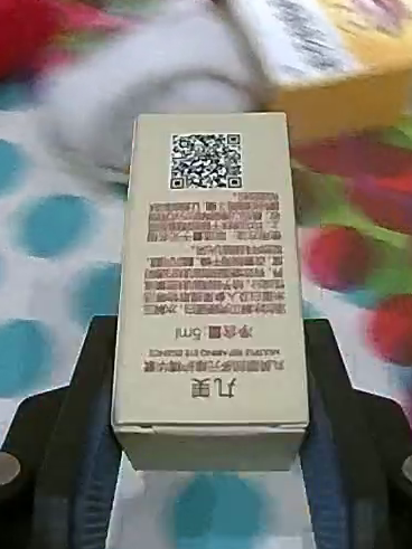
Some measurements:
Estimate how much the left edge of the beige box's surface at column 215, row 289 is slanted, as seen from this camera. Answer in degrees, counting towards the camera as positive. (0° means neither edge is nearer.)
-2
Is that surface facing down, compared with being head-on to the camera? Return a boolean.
false
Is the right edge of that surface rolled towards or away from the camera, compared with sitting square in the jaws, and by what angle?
towards by 3 degrees
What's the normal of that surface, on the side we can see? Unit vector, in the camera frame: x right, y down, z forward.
(-0.05, -0.47, -0.88)
